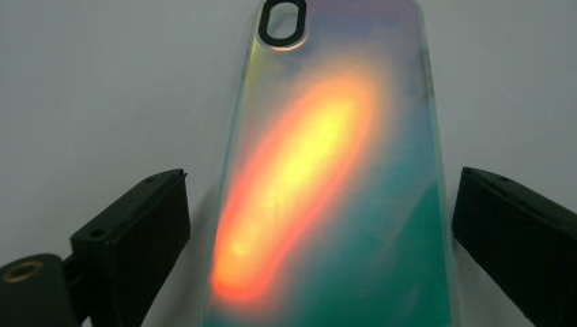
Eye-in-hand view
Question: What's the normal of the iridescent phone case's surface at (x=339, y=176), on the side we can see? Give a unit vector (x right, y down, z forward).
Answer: x=-0.03, y=-0.38, z=-0.92

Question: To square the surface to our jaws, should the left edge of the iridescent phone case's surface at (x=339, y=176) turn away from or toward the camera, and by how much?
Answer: Turn it toward the camera by 2°

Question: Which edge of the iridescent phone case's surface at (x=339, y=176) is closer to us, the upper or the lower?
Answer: The lower edge

